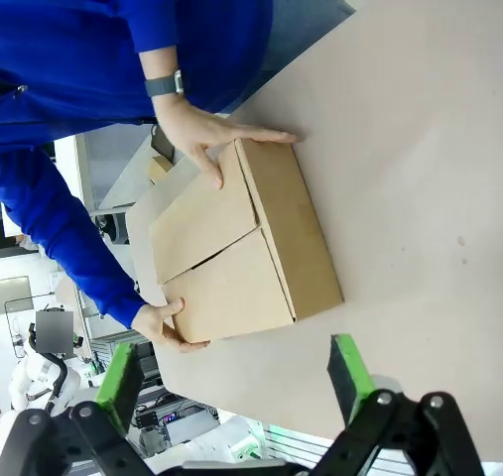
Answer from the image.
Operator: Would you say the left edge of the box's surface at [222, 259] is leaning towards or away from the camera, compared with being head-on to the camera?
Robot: away
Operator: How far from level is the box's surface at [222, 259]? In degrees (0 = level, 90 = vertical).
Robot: 1°
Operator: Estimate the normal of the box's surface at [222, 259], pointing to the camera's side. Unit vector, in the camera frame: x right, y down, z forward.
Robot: (-0.77, 0.14, -0.63)
